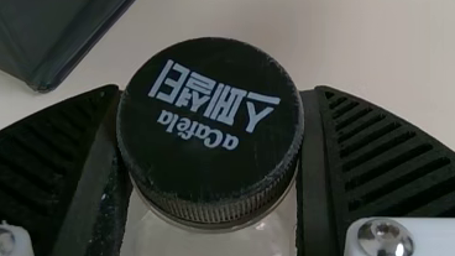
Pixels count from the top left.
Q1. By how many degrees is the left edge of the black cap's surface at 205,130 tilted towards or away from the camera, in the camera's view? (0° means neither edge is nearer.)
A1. away from the camera by 4 degrees

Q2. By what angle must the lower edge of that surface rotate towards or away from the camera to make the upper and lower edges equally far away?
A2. turn it away from the camera by 26 degrees

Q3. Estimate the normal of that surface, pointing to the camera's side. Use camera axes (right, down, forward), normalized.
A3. x=-0.03, y=-0.44, z=-0.90

